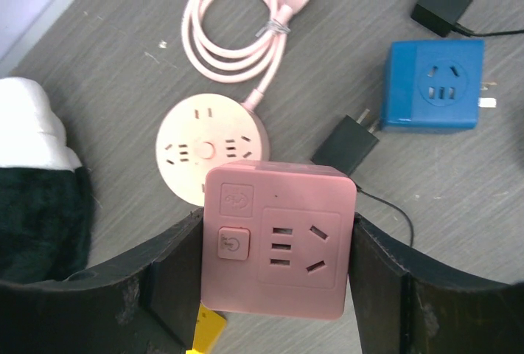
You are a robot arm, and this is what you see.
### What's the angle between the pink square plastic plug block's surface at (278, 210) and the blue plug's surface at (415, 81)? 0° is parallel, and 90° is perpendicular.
9 degrees

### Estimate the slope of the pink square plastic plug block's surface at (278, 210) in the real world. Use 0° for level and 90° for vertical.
8 degrees

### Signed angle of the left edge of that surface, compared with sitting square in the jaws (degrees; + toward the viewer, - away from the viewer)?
-3

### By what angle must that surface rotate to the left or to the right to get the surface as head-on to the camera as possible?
turn it to the right by 4 degrees

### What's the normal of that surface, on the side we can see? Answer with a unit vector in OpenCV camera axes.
[-0.12, 0.03, -0.99]

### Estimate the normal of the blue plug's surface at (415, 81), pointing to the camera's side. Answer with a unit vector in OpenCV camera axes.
[-0.27, 0.07, -0.96]

